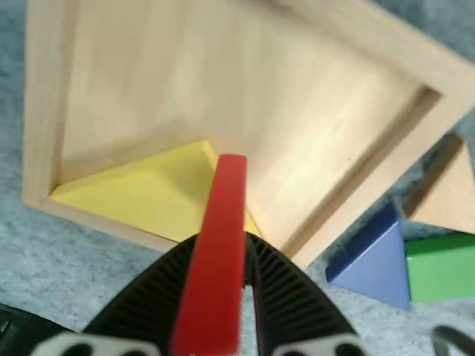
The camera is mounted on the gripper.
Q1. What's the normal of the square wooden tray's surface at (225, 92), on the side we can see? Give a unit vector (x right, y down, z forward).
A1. (-0.08, 0.63, -0.77)

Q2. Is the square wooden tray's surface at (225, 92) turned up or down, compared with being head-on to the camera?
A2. down

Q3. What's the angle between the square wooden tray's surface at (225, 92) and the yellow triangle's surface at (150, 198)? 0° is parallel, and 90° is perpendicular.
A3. 1 degree

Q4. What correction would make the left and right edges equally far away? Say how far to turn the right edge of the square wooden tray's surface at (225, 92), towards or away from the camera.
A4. turn it away from the camera by 7 degrees

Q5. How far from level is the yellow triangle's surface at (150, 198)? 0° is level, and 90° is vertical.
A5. 1 degree

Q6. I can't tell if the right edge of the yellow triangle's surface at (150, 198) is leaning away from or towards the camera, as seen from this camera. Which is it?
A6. towards the camera

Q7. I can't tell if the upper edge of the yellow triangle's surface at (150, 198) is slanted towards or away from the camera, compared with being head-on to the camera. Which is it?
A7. towards the camera

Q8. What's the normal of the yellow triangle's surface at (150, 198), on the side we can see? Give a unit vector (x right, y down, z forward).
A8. (-0.09, 0.63, -0.77)

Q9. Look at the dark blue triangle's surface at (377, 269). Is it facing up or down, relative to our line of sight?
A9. down

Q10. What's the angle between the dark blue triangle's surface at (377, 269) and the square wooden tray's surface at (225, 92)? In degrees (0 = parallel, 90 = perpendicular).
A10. 2 degrees

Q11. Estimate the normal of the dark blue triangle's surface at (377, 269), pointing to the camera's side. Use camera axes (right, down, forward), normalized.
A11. (-0.09, 0.60, -0.80)

